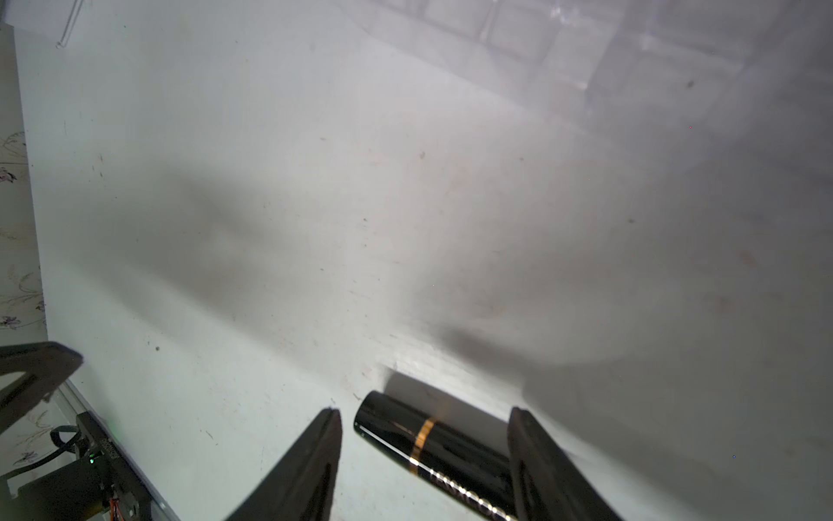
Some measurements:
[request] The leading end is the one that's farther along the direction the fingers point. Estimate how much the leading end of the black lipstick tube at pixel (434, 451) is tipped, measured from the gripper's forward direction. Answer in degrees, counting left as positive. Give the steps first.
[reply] Ends: left (360, 406); right (520, 503)
Axis, right to left (right, down, forward): (-0.84, -0.19, 0.51)
Fingers: (0.02, -0.45, 0.89)
Result: 58
